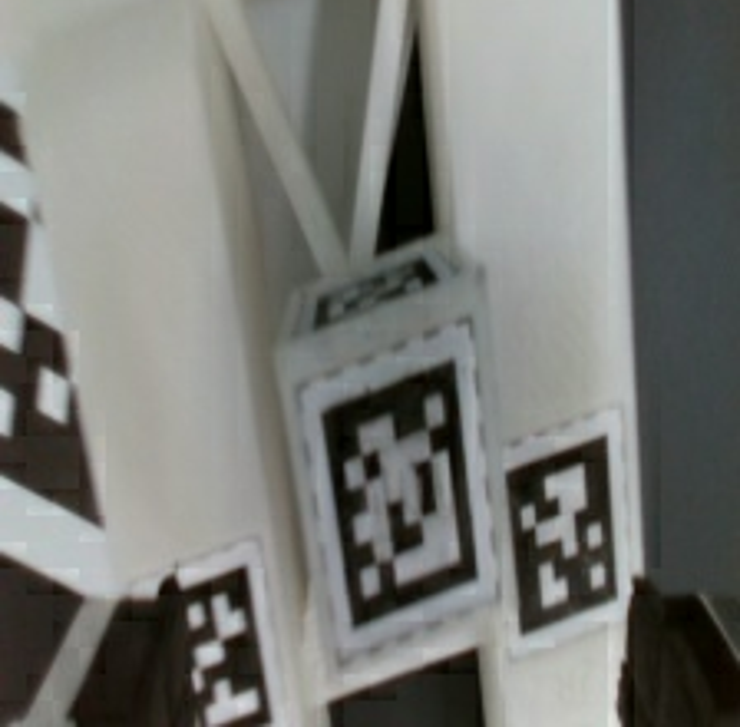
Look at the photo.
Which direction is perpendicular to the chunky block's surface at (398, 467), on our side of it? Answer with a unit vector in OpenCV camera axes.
[0.05, 0.27, -0.96]
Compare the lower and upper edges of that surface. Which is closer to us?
Upper
